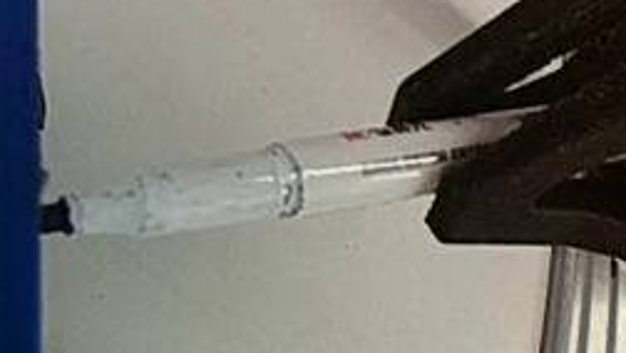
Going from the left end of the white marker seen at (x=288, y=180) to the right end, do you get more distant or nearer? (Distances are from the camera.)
More distant
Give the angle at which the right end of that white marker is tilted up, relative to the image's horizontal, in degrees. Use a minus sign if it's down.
11
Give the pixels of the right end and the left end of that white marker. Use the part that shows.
(x=531, y=132) and (x=45, y=229)
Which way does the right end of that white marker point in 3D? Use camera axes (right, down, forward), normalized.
(0.83, -0.17, 0.53)
